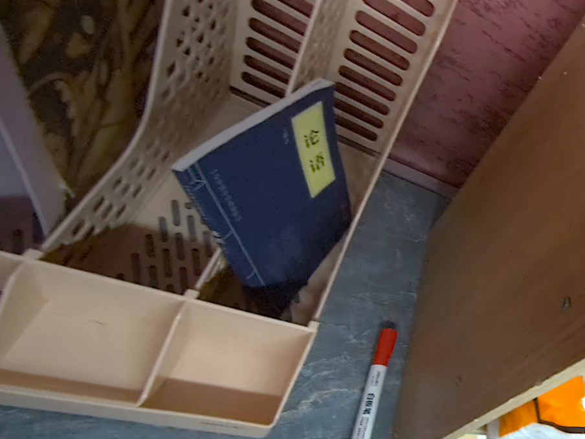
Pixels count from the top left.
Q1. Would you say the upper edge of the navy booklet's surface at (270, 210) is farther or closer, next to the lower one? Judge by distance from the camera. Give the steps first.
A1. Normal (right, down, forward): x=0.78, y=0.33, z=-0.54
Result: closer

